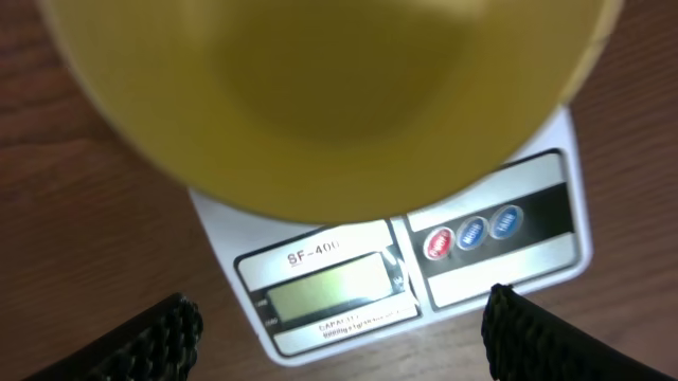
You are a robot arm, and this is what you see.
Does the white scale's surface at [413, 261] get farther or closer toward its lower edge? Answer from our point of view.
farther

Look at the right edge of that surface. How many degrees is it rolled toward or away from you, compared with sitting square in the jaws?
away by 2°

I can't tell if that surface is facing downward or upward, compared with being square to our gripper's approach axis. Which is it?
up

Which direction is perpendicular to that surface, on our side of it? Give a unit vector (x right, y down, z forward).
x=0.02, y=0.26, z=-0.97

